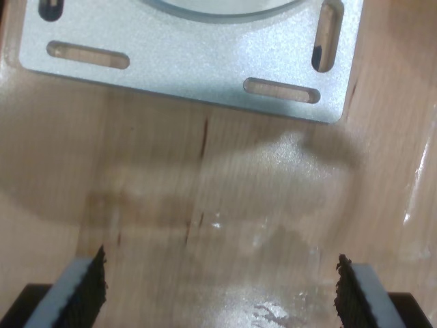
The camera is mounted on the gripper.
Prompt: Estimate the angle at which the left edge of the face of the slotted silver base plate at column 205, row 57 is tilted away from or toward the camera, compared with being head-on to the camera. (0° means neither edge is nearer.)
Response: toward by 2°

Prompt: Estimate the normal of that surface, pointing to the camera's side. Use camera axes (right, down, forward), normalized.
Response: x=0.06, y=0.13, z=-0.99

